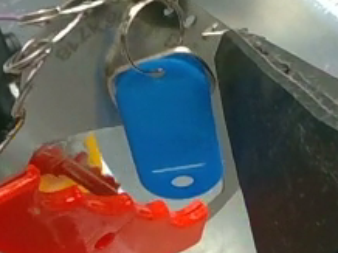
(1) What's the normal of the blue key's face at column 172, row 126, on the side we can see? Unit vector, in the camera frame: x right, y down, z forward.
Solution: [0.09, 0.56, -0.83]
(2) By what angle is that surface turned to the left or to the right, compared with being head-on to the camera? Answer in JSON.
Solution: {"direction": "right", "degrees": 6}
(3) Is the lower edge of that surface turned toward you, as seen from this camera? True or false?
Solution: false
